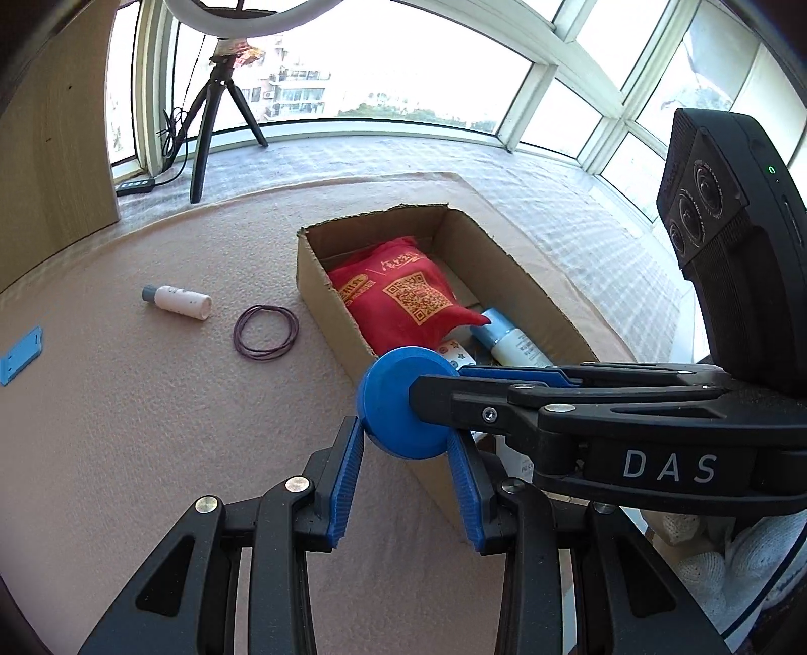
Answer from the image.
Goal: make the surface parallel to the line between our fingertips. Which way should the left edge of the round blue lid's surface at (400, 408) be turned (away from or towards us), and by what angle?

turn it away from us by 7 deg

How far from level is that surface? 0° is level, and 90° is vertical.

13 deg

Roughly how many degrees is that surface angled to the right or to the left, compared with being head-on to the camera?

right by 7 deg

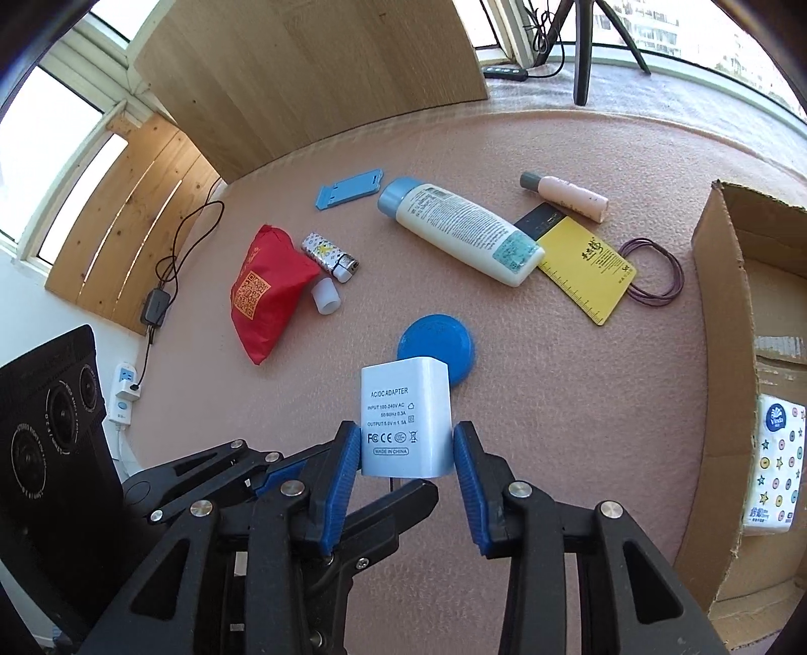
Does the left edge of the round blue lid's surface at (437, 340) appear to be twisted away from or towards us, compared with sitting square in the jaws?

away

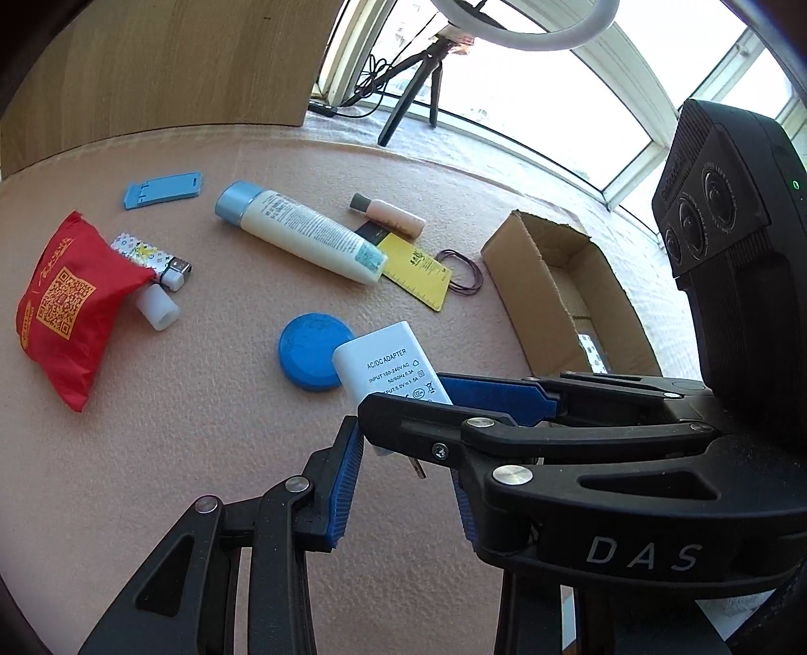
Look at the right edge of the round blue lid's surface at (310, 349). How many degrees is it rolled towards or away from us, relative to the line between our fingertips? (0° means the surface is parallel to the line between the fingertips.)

away by 21 deg

